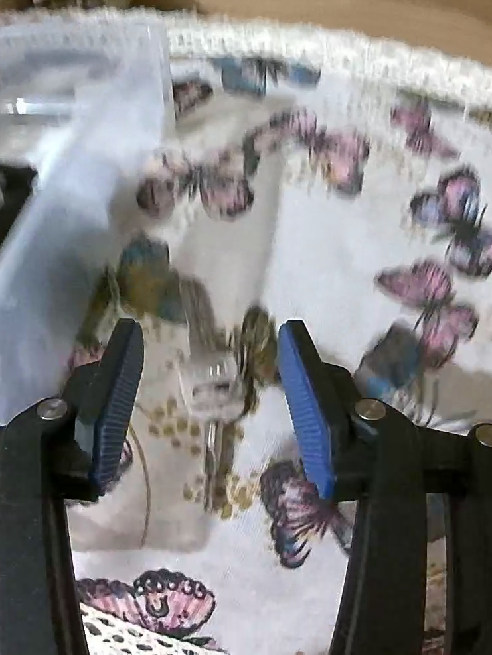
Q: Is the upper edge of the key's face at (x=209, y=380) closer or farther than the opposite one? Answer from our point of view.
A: Farther
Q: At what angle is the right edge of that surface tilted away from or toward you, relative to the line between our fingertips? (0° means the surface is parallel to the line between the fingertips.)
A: 3° toward
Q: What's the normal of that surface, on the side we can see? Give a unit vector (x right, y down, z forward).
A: (0.03, -0.41, -0.91)
